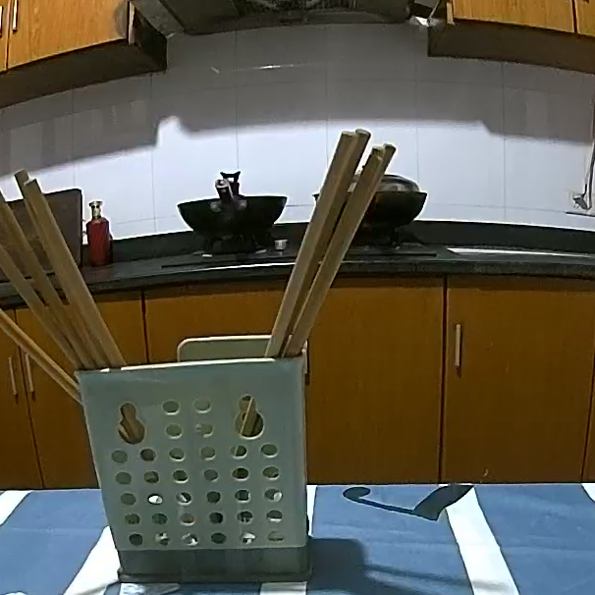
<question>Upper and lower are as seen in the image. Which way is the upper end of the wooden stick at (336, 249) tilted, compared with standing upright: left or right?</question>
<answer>Right.</answer>
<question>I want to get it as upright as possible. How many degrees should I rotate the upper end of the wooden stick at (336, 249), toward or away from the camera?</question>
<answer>Turn it away from the camera by 23°.</answer>
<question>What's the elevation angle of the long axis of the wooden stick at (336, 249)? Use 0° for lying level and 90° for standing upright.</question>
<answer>59°.</answer>
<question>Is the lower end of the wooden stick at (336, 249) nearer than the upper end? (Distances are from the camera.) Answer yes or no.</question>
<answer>No.</answer>
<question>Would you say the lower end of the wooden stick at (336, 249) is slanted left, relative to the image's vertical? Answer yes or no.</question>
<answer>Yes.</answer>
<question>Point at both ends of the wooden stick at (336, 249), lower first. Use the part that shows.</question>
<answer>(289, 357) and (385, 143)</answer>
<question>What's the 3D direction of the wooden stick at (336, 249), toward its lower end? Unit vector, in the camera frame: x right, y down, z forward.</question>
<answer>[-0.33, 0.82, 0.46]</answer>
